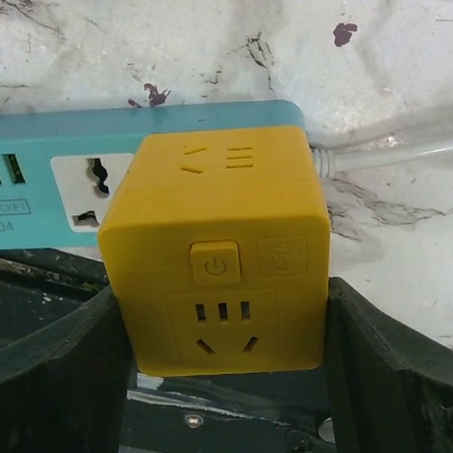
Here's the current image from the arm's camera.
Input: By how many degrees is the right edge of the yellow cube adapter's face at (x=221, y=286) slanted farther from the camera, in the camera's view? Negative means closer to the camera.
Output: -2
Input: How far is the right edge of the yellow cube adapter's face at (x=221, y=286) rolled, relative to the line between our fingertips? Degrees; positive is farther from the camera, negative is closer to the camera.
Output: 2
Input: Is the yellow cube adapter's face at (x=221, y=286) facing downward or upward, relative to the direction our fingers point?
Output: Up.
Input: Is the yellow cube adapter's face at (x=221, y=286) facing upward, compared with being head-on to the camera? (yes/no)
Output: No.
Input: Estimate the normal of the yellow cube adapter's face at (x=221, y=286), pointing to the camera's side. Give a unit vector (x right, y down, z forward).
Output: (-0.02, 0.49, -0.87)
